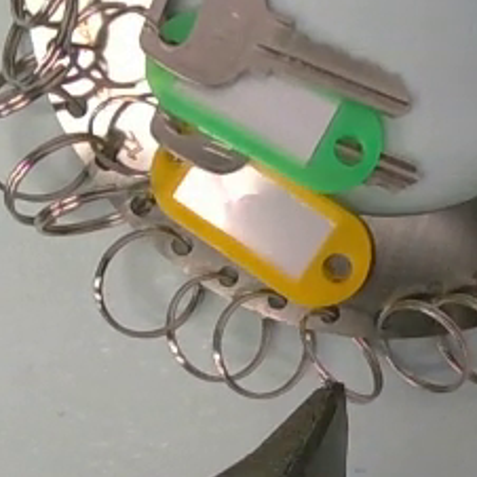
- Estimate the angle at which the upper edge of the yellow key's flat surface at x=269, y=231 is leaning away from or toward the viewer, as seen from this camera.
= 6 degrees toward the viewer.
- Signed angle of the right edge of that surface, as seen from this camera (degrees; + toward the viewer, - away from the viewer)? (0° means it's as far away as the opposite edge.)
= 6
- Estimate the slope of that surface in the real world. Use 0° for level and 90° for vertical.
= 5 degrees.
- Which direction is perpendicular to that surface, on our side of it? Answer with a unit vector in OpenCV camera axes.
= [-0.15, 0.11, -0.98]
